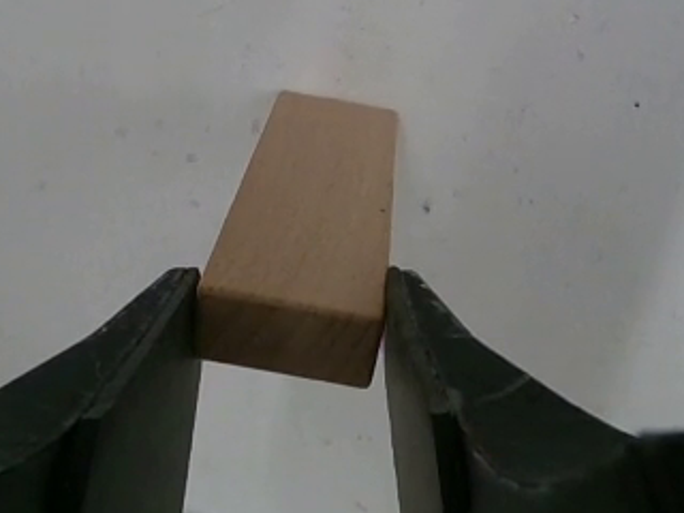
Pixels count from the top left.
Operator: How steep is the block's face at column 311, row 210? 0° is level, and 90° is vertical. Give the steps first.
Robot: Normal (right, down, forward): x=0.13, y=-0.84, z=-0.53
Up: x=-0.10, y=0.52, z=-0.85
Result: 90 degrees
